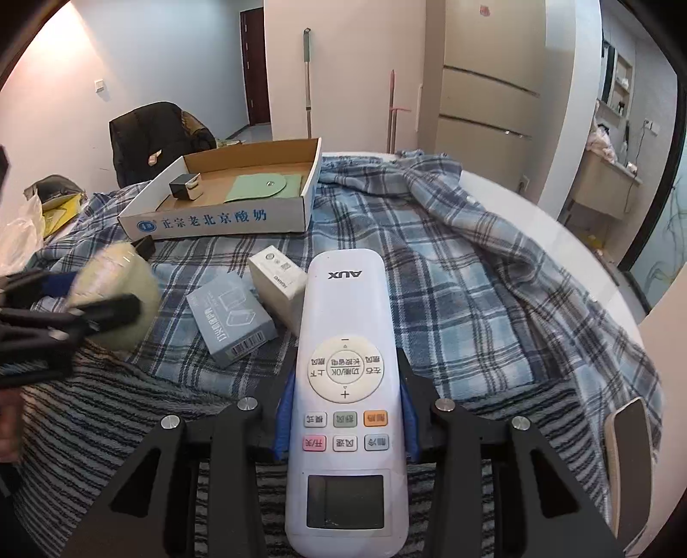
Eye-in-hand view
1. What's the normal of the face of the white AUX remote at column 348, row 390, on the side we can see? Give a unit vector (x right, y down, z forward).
(-0.09, -0.69, -0.72)
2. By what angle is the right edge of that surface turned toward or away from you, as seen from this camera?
5° toward me
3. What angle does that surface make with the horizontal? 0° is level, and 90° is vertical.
6°
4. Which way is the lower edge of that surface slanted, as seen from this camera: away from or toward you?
toward me
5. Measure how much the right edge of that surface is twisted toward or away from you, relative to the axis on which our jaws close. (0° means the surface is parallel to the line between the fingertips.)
6° toward me
